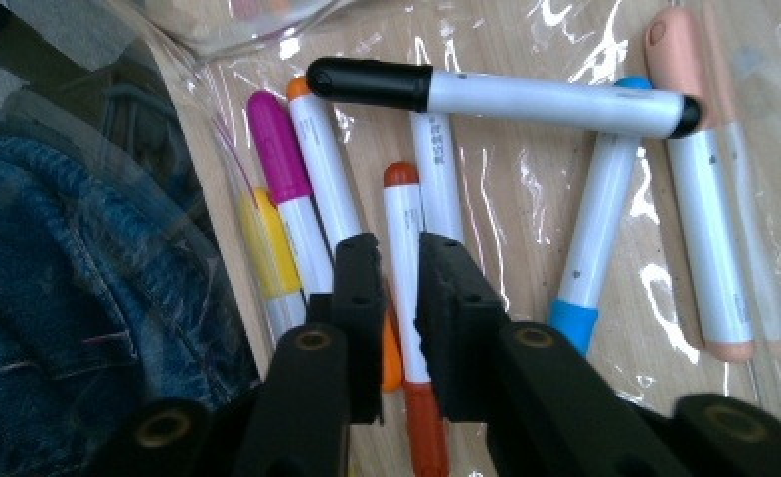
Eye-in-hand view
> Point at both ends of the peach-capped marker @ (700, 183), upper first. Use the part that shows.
(671, 6) and (730, 360)
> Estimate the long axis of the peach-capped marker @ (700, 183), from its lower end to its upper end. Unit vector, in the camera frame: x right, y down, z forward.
[-0.21, -0.97, -0.08]
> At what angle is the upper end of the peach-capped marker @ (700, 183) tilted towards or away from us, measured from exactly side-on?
5° towards
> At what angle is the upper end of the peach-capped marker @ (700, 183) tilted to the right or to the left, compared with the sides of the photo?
10° left
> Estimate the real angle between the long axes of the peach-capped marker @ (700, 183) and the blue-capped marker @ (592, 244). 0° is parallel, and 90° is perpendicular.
26°
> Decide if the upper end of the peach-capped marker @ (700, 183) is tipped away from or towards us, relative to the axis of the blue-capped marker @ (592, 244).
Towards
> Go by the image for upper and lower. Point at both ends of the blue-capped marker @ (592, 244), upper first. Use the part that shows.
(621, 135) and (564, 349)
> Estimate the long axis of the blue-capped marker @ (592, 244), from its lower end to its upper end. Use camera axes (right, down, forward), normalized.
[0.24, -0.97, -0.03]
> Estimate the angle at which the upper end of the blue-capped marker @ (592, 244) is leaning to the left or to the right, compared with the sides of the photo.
15° right
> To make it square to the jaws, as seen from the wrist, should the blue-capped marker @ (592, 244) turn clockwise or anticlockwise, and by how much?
Turn it 14° anticlockwise
